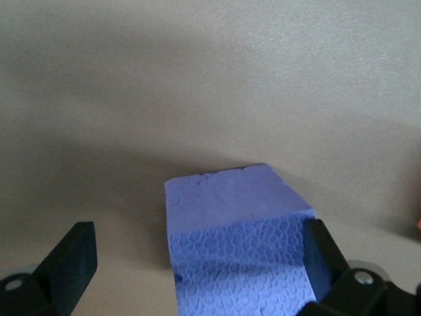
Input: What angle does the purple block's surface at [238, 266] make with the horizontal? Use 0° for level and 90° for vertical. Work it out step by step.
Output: Normal (right, down, forward): [0.14, 0.19, -0.97]
Up: [0.04, 0.32, -0.95]
Result: 10 degrees
